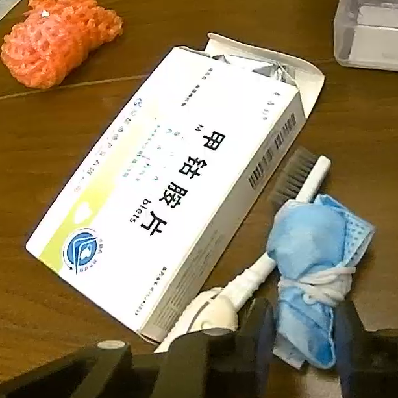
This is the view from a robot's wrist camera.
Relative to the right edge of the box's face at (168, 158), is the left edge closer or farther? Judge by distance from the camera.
Farther.
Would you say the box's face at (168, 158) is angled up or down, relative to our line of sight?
Up.
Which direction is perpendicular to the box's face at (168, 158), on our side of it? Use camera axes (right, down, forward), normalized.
[-0.30, -0.43, -0.85]
